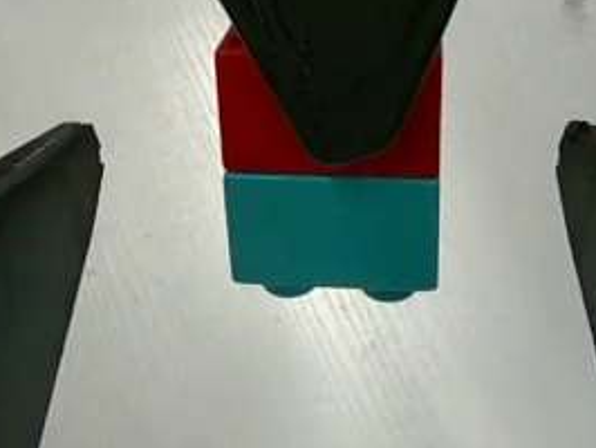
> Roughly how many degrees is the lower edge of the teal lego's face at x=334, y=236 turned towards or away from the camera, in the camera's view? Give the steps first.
Normal (right, down, forward): [-0.07, 0.48, -0.87]
Result: 30 deg away
